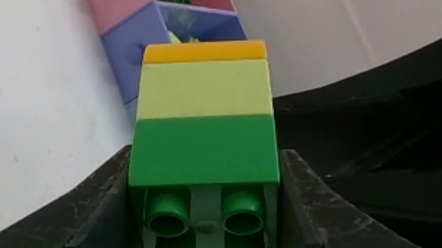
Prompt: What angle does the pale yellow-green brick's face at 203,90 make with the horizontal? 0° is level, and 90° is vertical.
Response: 56°

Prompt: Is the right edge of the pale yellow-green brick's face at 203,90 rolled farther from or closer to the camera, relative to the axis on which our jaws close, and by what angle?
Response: closer to the camera by 3°

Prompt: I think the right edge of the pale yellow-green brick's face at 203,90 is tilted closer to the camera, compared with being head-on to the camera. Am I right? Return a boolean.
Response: true

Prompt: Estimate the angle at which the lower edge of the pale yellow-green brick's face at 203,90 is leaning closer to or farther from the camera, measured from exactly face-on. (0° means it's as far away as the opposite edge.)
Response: closer to the camera by 50°

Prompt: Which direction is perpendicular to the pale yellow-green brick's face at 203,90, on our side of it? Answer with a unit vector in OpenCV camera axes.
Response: (-0.08, -0.73, -0.68)

